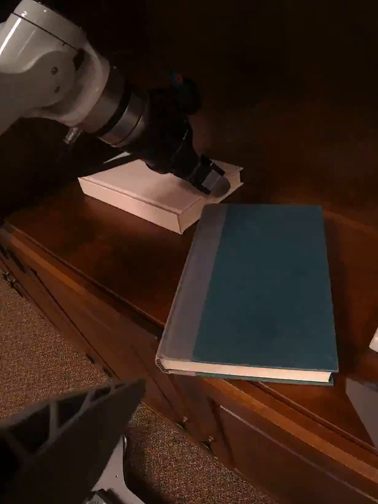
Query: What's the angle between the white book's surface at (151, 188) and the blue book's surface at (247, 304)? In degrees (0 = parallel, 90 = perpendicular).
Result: 2 degrees.
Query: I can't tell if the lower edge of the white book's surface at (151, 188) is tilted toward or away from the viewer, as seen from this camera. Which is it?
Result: Toward the viewer.
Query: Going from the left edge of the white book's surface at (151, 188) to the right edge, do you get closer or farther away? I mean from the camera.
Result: Closer.
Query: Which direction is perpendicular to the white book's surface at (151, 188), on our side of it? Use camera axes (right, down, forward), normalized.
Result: x=-0.15, y=-0.75, z=-0.64
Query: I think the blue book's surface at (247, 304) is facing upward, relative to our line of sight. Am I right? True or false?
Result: True.
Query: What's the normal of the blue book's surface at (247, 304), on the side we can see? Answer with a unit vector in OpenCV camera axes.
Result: x=-0.18, y=-0.75, z=-0.64
